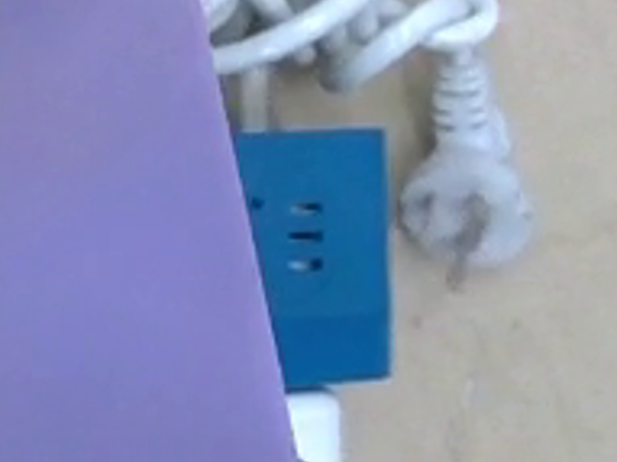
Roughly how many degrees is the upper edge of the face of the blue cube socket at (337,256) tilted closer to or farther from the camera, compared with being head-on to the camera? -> 5° closer
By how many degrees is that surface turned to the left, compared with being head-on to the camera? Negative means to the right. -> -26
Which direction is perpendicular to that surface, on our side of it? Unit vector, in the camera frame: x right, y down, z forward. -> [0.43, 0.05, -0.90]
